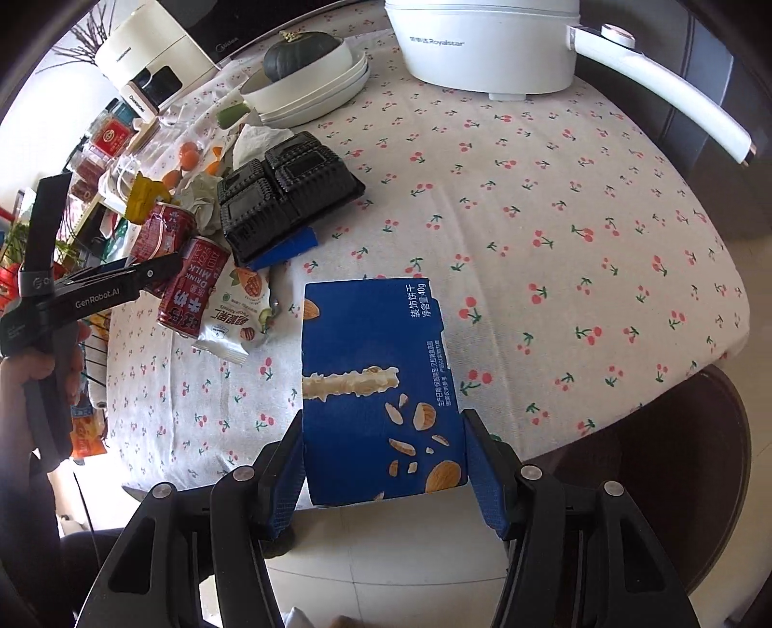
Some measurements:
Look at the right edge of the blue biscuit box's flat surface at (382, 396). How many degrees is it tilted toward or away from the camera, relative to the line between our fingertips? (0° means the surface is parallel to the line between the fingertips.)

Away from the camera by 3°.

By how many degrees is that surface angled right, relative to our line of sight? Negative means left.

3

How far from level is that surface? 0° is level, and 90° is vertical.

19°.

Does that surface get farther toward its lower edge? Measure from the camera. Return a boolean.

False

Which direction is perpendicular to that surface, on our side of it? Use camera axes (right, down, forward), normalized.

[0.06, -0.44, -0.90]

